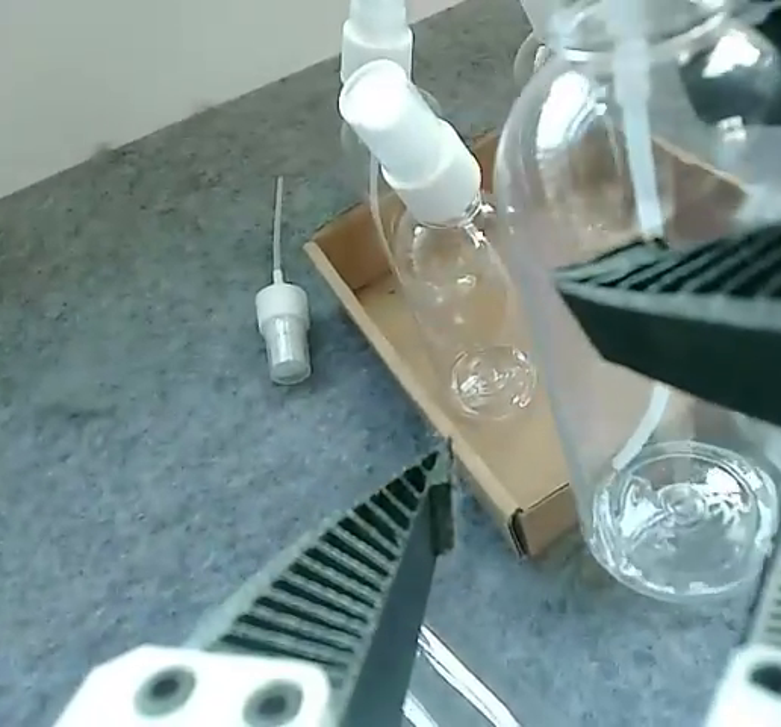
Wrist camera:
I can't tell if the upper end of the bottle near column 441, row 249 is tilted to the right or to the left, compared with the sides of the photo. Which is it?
Left.
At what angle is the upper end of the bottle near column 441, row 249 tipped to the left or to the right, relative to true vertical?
Right by 1 degree.
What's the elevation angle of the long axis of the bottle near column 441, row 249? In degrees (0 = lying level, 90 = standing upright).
86 degrees.
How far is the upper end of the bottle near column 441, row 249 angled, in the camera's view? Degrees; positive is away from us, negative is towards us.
-55
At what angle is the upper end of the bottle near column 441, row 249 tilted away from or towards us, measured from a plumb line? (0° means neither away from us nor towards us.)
Towards by 4 degrees.
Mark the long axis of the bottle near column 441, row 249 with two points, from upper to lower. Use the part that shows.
column 389, row 55 and column 488, row 424
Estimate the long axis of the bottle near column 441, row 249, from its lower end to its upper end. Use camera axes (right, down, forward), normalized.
x=-0.23, y=-0.49, z=-0.84
